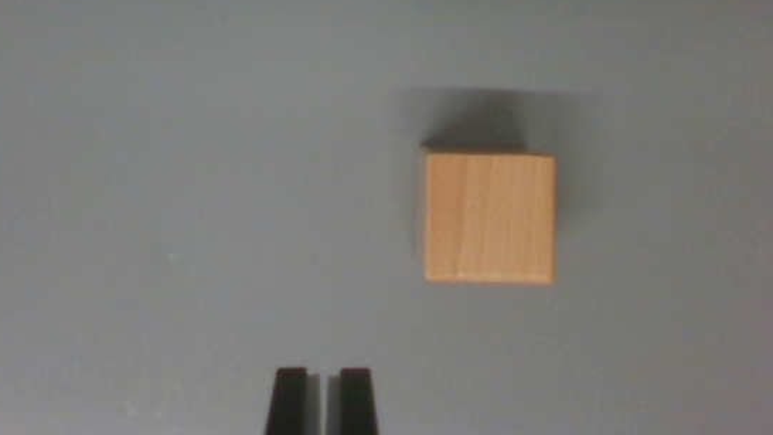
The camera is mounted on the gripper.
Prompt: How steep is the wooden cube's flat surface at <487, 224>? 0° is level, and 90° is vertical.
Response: 1°.

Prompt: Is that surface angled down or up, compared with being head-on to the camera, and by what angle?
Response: 8° down.

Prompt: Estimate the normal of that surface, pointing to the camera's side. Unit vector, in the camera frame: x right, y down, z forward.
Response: (0.06, 0.14, -0.99)

